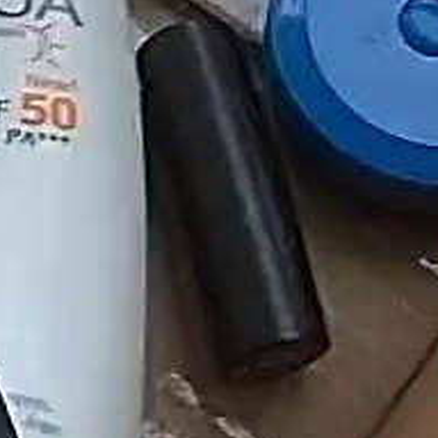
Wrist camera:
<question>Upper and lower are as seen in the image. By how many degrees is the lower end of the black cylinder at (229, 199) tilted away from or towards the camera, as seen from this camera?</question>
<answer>towards by 23°</answer>
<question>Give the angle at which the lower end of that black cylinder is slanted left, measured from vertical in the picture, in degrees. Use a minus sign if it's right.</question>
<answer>-16</answer>
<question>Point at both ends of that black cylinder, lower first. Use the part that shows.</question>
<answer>(276, 376) and (177, 23)</answer>
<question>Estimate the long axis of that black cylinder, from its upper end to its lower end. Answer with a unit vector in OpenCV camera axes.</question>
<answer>[0.26, 0.89, -0.37]</answer>
